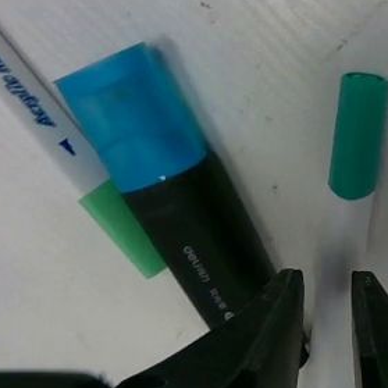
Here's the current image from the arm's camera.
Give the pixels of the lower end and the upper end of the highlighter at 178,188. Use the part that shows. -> 249,306 and 101,59
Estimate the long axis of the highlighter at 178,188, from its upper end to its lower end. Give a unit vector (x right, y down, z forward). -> (0.48, 0.84, 0.24)
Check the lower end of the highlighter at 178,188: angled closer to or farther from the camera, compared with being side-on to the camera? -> farther from the camera
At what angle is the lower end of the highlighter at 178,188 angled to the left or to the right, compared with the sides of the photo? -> to the right by 31°
